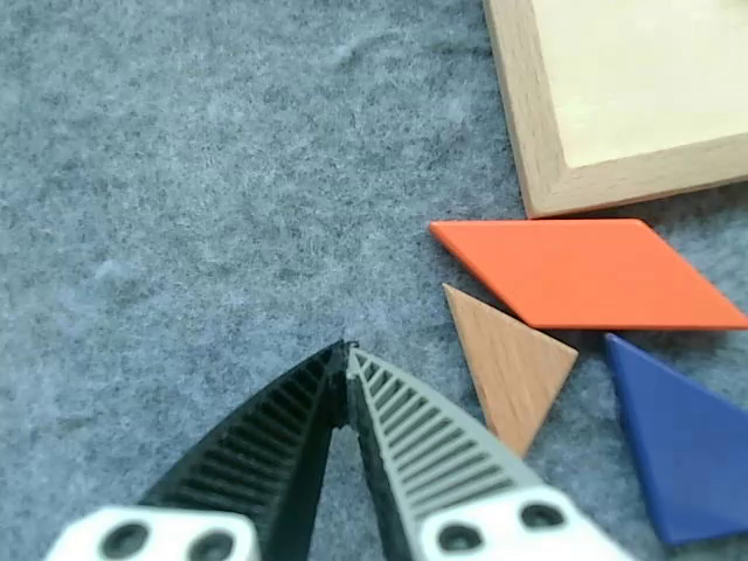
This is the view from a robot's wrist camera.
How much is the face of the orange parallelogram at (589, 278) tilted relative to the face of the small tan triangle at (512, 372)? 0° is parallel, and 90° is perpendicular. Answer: 1°
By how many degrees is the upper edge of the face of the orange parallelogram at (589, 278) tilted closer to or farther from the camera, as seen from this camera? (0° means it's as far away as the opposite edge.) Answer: farther from the camera by 5°
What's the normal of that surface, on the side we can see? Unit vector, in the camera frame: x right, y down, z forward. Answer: [-0.12, -0.09, -0.99]
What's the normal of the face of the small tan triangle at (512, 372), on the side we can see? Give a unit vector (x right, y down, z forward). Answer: [-0.11, -0.08, -0.99]
